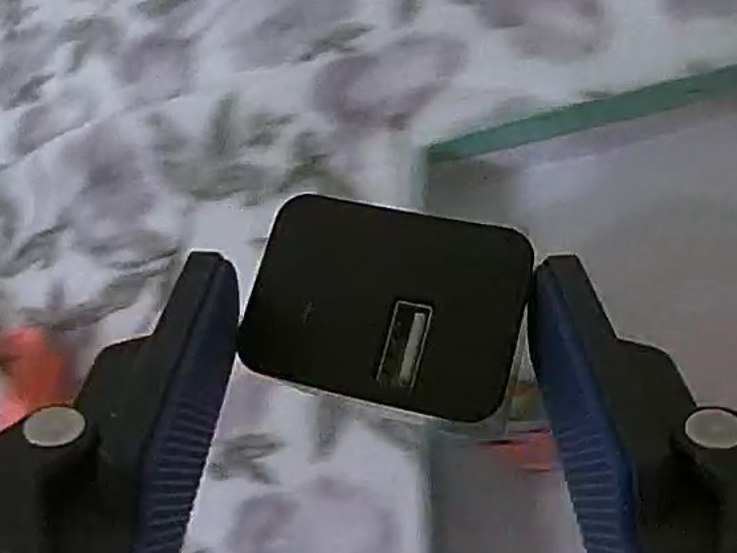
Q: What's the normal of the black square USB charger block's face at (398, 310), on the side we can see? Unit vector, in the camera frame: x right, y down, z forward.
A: [-0.15, -0.05, -0.99]
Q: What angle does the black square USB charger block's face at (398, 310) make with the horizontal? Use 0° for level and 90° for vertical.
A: 23°
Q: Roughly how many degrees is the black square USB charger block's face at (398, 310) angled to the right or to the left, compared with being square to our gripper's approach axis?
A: 10° left
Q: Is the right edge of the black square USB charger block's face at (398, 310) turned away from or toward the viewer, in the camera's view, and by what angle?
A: 6° toward
